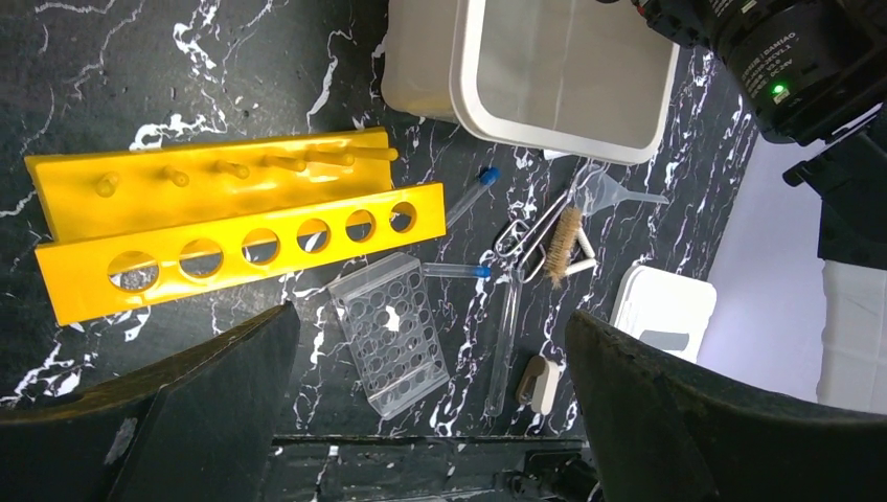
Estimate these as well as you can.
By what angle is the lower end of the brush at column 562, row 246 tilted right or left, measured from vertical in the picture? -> 17° left
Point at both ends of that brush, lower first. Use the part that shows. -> column 549, row 286 and column 574, row 206
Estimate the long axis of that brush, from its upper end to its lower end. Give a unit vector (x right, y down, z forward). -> x=-0.31, y=0.95, z=-0.07
